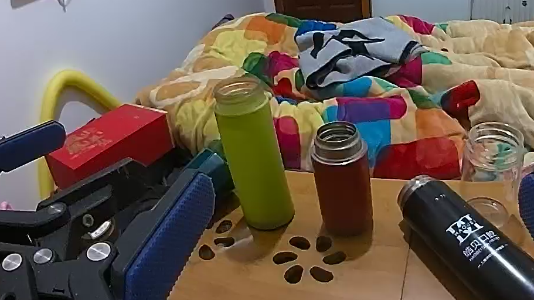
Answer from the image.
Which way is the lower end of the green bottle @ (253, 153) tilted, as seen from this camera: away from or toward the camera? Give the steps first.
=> Ends: lower (274, 228); upper (236, 77)
Axis, upper to lower (right, down, forward): x=0.19, y=0.85, z=0.49
Result: away from the camera
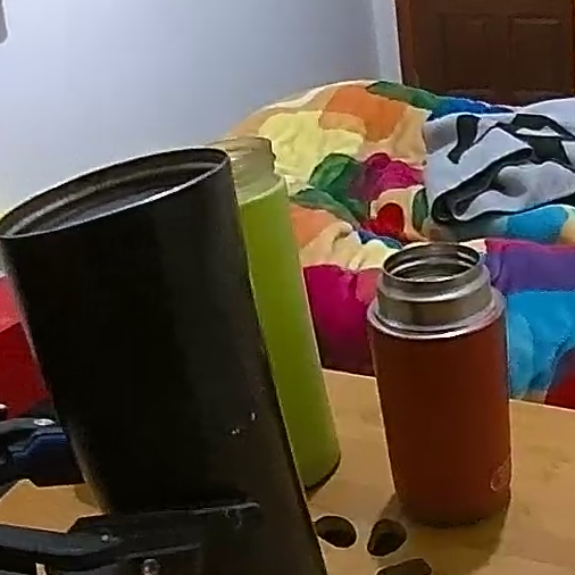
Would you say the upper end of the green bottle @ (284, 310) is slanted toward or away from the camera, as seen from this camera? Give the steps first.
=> Ends: upper (251, 132); lower (326, 486)
Axis, lower to upper (right, down, forward): x=-0.19, y=-0.91, z=-0.37
Result: toward the camera
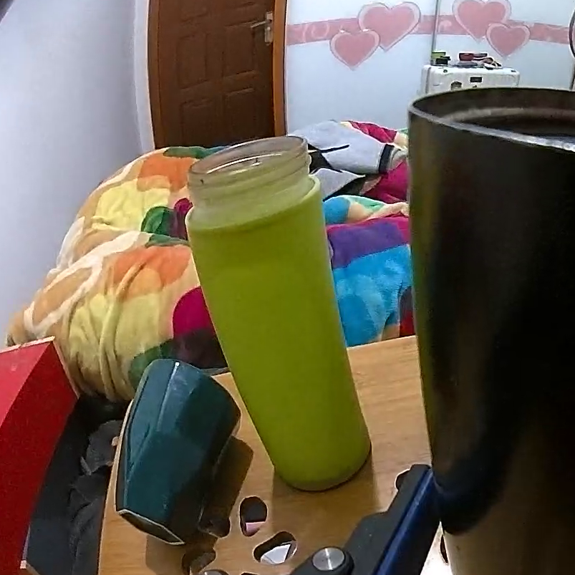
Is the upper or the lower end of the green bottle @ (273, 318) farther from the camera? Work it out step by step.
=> Ends: lower (334, 485); upper (240, 144)
Axis, upper to lower (right, down, forward): x=0.23, y=0.87, z=0.44
Result: the lower end
